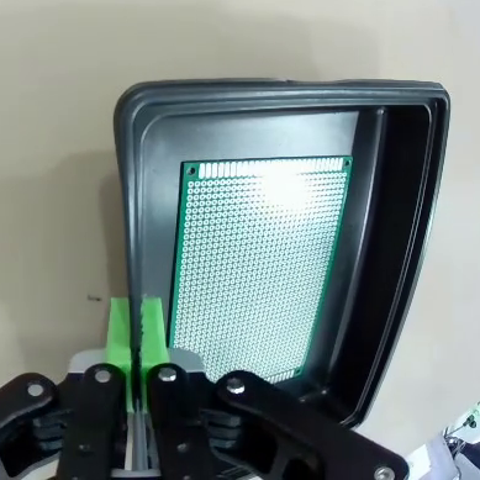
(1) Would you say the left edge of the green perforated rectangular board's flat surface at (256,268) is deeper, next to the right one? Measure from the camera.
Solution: No.
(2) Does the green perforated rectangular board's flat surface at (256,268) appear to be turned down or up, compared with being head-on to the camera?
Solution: Down.
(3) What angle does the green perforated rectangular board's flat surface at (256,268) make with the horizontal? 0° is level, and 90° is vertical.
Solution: 5°.
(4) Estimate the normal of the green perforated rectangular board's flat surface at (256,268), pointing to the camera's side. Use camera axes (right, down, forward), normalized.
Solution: x=0.46, y=0.41, z=-0.78
